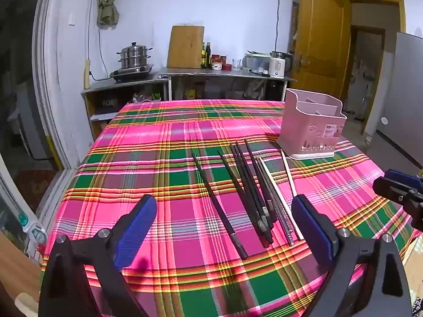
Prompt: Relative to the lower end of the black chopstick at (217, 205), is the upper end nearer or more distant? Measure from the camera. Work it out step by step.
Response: Ends: upper (190, 150); lower (245, 259)
Axis, lower to upper (right, down, forward): [-0.33, -0.57, 0.75]
Result: more distant

